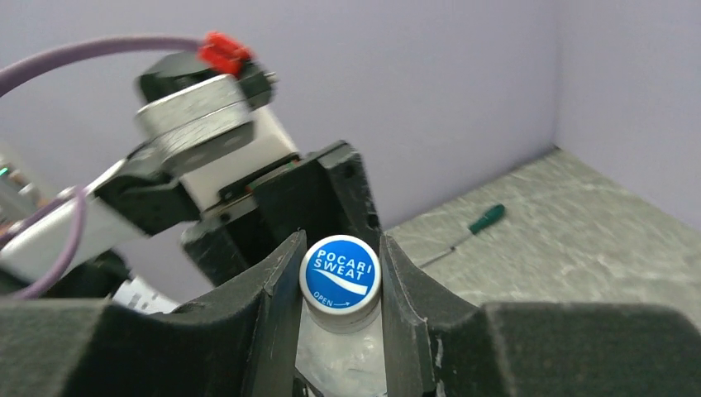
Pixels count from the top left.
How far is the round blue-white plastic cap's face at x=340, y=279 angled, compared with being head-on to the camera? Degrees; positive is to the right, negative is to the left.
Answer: -5
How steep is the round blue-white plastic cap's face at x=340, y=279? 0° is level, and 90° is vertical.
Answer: 28°
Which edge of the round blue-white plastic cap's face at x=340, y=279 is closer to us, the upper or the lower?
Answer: Lower
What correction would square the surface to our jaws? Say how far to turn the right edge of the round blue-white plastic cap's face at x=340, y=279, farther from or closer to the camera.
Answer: Turn it 2° farther from the camera
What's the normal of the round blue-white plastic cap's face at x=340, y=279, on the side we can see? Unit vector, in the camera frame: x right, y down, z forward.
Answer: (-0.06, -0.45, -0.89)
